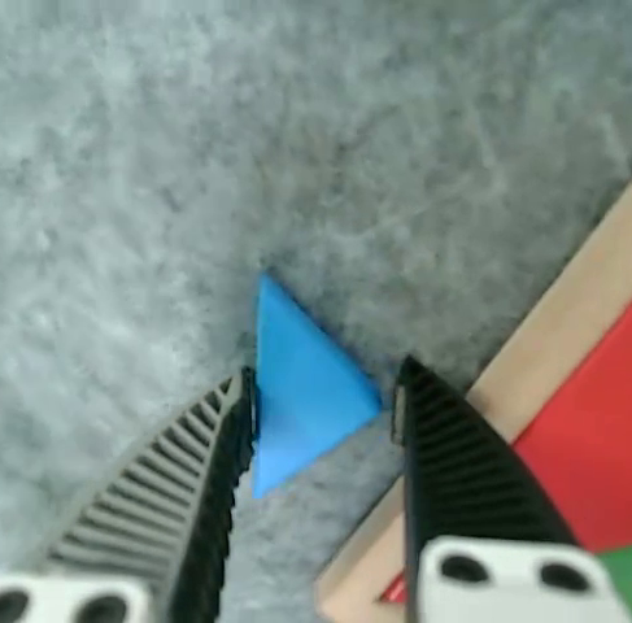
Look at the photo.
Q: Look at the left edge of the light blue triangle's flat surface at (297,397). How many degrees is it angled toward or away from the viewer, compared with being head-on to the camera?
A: 5 degrees away
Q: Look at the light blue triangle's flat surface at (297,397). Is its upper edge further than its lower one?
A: nope
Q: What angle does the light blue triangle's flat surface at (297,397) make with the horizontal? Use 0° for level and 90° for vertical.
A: 6 degrees
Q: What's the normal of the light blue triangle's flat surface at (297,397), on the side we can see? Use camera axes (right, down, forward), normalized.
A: (-0.05, 0.33, -0.94)
